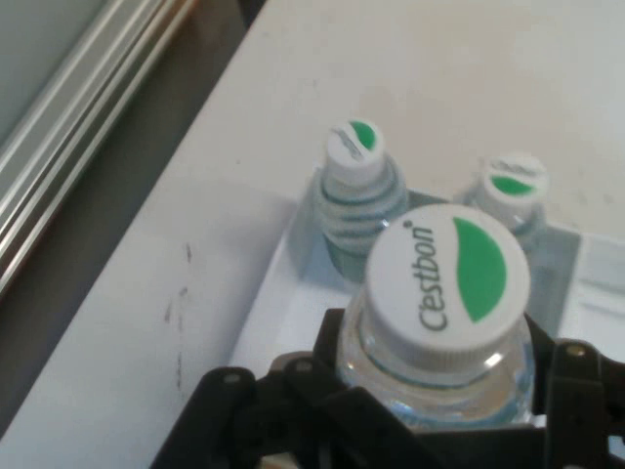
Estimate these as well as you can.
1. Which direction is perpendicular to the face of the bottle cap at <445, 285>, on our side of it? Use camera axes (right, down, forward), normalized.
[-0.05, -0.62, -0.78]
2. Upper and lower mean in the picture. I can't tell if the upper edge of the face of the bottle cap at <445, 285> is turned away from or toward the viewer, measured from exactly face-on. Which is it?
away
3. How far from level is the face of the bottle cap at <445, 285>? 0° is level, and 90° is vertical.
15 degrees
